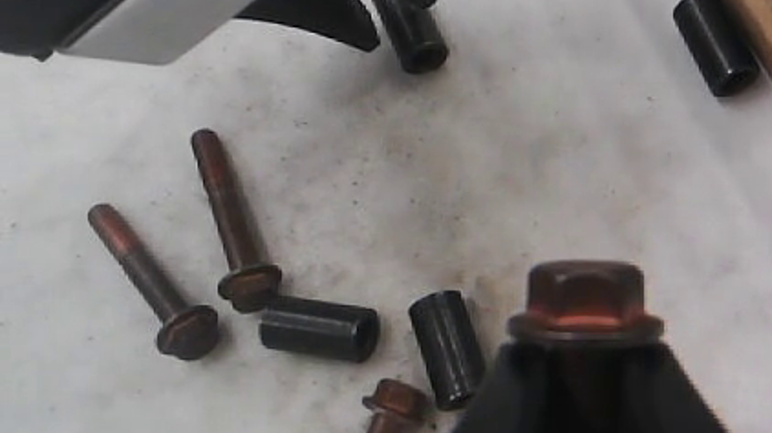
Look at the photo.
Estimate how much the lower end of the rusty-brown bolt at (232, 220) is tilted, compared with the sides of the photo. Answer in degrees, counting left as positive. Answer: -17
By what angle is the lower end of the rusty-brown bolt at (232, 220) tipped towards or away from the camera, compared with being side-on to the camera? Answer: 35° towards
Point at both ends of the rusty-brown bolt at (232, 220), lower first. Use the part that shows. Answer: (260, 310) and (203, 129)
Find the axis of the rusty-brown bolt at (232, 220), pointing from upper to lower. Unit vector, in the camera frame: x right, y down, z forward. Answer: x=0.33, y=0.78, z=-0.53
